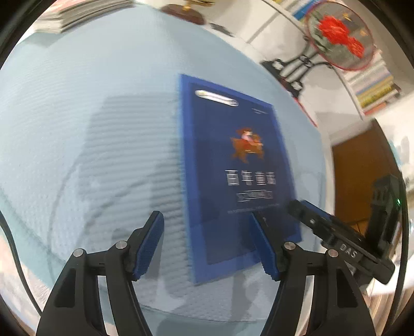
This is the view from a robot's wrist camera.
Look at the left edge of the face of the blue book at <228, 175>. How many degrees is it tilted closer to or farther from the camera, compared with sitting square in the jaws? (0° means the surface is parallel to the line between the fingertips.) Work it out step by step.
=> Normal (right, down, forward): (0.46, -0.32, -0.83)
Line between the fingertips: (1.00, 0.01, 0.02)
Result: 26 deg closer to the camera
